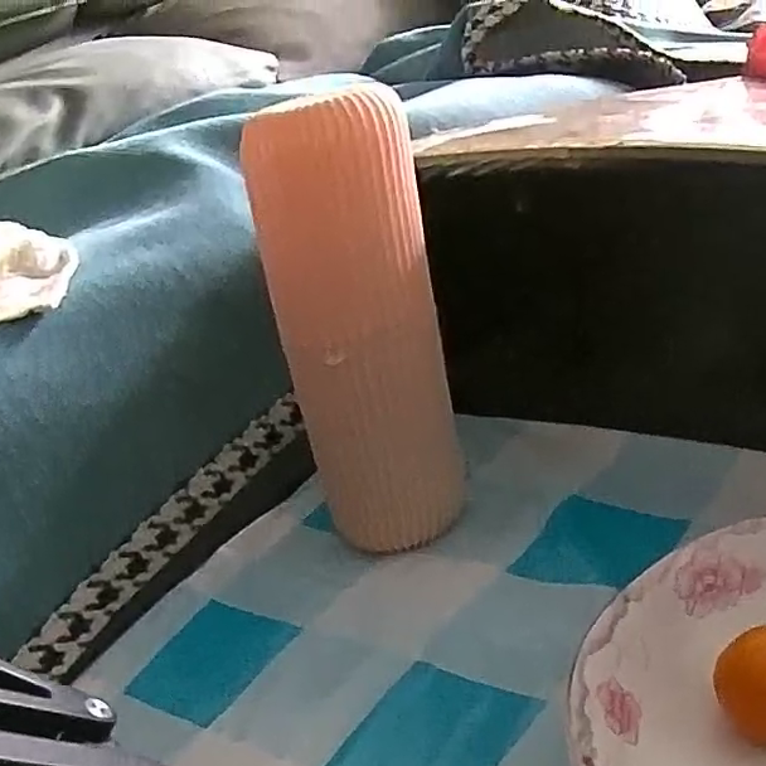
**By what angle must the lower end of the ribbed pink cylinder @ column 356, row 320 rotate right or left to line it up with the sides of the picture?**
turn it left by 12°

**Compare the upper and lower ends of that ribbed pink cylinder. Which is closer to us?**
upper

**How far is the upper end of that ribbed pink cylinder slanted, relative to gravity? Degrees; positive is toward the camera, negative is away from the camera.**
1

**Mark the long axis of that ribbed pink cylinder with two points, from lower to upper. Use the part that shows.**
column 410, row 550 and column 312, row 93

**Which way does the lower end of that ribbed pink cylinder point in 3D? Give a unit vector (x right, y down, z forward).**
(0.22, 0.90, 0.38)

